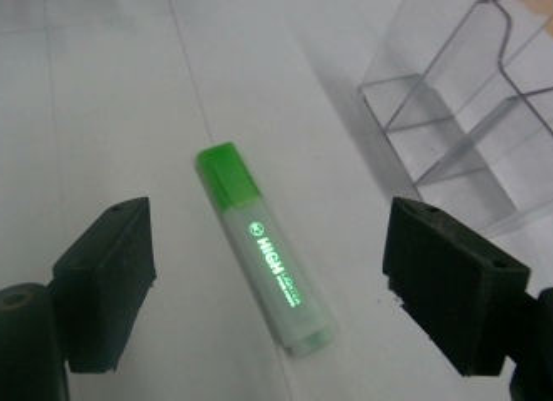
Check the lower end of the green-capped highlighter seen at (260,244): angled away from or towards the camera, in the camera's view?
Towards
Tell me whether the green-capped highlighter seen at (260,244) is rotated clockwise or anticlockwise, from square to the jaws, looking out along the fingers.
Anticlockwise
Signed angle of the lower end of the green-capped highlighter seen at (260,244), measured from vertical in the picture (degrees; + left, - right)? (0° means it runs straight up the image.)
-26
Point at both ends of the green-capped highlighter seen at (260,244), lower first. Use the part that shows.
(312,351) and (213,146)
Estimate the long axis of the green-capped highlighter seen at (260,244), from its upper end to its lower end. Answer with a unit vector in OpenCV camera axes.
x=0.44, y=0.84, z=-0.32
